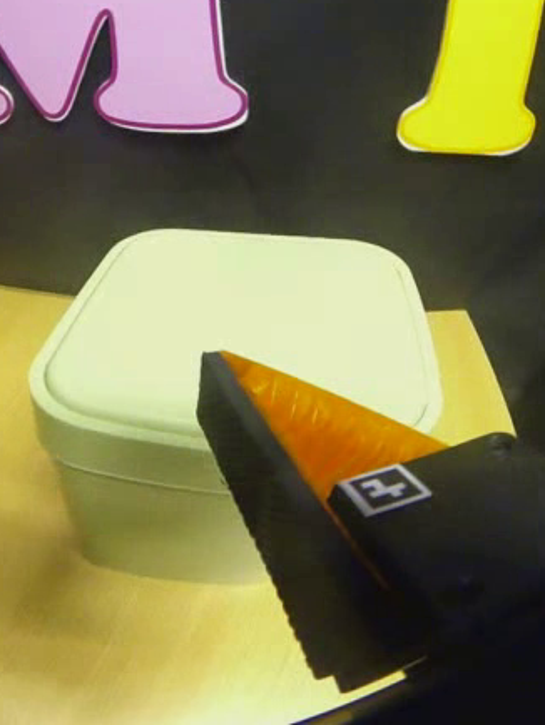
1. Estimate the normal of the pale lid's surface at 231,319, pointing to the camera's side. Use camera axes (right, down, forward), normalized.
x=0.11, y=-0.70, z=-0.70
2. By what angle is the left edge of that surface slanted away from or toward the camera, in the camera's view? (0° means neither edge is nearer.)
Toward by 5°.
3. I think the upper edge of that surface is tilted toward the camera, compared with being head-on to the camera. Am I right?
Nope.
